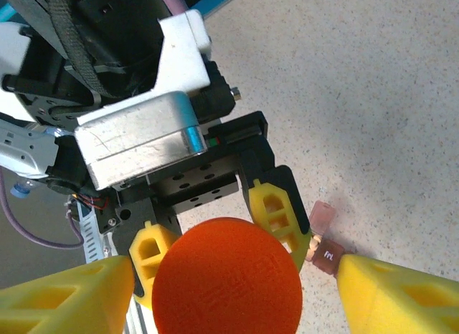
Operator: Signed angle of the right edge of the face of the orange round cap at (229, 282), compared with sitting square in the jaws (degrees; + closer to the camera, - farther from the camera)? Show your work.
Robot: Normal (right, down, forward): [0.04, -0.30, -0.95]
Line between the fingertips: [1.00, -0.01, -0.01]
Result: -3
